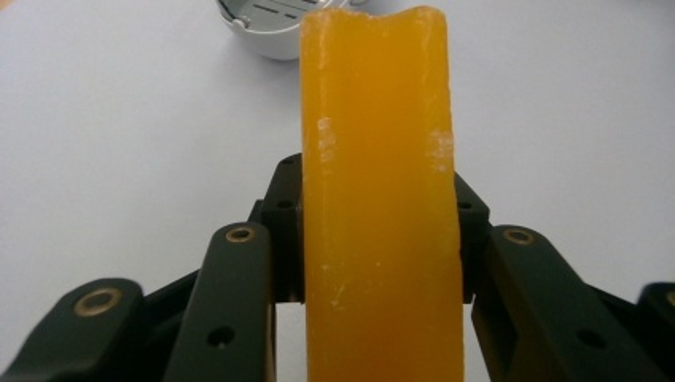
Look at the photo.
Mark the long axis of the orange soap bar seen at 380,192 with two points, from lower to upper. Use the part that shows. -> 385,381 and 373,3
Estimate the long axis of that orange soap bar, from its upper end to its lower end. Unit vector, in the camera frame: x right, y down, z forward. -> x=0.02, y=0.99, z=-0.11
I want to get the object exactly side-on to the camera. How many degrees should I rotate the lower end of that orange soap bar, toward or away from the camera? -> turn it 8 deg away from the camera
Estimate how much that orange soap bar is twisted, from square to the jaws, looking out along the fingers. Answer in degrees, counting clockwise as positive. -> -1
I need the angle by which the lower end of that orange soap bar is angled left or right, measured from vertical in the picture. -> 2 deg right
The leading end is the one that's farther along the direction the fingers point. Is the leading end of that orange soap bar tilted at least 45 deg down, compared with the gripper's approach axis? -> no
